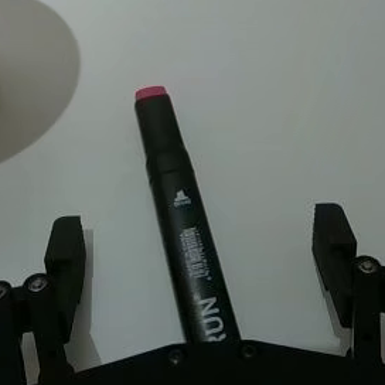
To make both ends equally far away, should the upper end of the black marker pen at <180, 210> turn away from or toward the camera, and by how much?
Turn it 27° toward the camera
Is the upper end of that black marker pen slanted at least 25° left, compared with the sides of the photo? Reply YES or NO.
NO
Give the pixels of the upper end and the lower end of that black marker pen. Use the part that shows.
<149, 86> and <214, 346>
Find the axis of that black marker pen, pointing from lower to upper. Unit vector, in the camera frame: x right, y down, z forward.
[-0.24, -0.86, 0.46]
